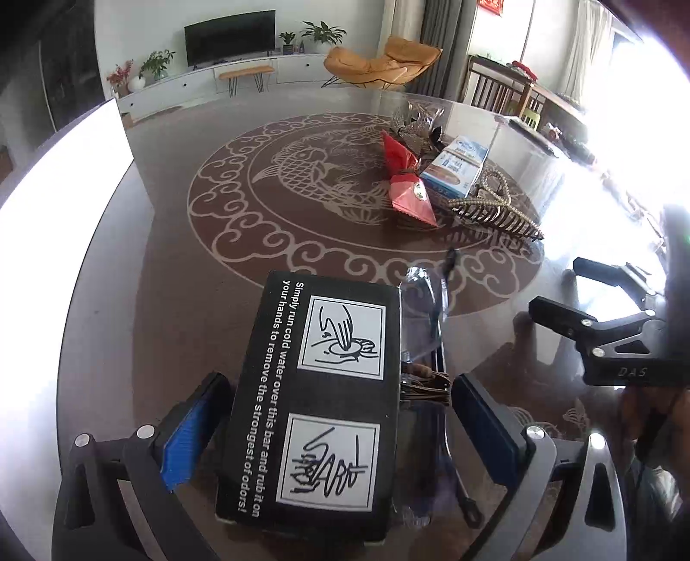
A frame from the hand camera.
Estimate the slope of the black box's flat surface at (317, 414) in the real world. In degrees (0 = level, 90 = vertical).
1°.
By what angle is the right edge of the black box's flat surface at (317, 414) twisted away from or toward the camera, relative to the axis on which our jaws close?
Away from the camera by 2°.
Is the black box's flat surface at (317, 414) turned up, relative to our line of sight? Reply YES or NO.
YES
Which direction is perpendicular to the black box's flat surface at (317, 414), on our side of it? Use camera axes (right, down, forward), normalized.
[0.07, -0.60, -0.79]
